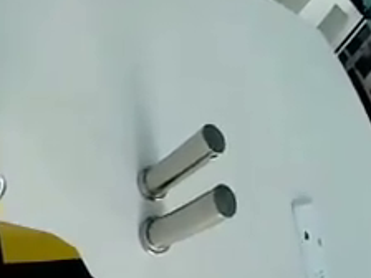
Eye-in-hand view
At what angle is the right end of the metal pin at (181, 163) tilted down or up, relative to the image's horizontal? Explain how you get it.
Ends: right (220, 132); left (140, 191)
Result: 37° up.

